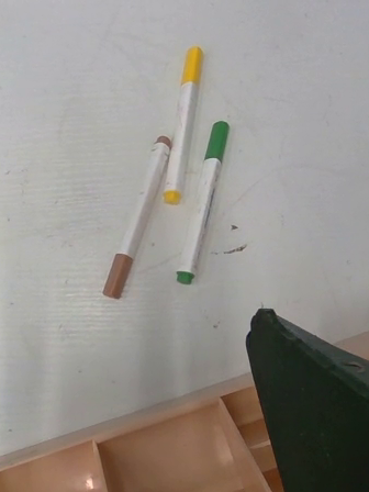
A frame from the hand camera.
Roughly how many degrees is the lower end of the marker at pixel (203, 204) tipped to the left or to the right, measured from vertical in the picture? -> Left by 13°
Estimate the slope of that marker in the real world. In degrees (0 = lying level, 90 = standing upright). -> 0°
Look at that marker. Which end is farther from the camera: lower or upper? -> Upper
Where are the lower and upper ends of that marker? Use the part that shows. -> (184, 284) and (223, 121)
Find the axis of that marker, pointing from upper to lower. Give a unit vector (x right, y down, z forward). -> [-0.23, 0.95, -0.23]
